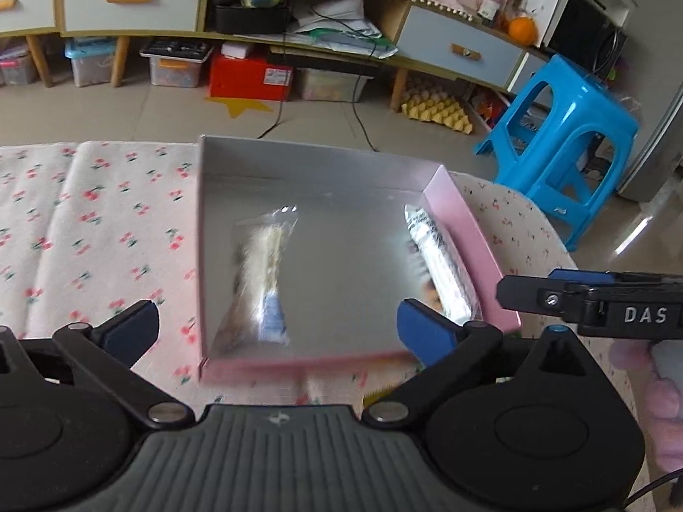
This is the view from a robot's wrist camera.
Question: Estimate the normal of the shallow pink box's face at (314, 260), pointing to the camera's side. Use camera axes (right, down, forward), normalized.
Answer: (0.35, -0.56, -0.75)

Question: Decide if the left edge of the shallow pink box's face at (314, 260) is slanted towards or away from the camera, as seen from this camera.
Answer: Towards the camera

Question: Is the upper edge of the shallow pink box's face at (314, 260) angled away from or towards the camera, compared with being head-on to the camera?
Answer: Away from the camera

